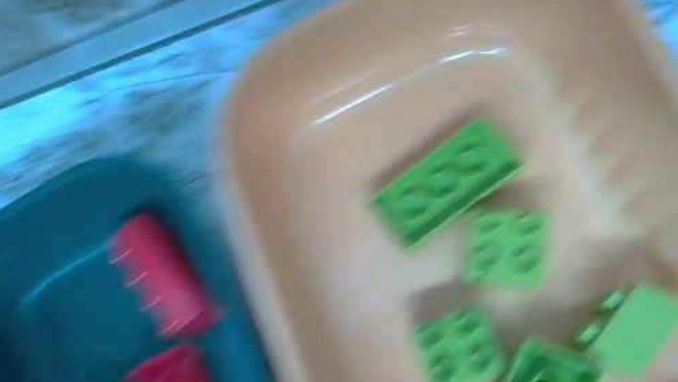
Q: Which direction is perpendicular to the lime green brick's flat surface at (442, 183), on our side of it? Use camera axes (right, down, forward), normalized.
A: (-0.19, -0.27, -0.94)
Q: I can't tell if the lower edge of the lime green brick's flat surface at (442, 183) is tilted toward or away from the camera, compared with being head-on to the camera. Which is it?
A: toward the camera
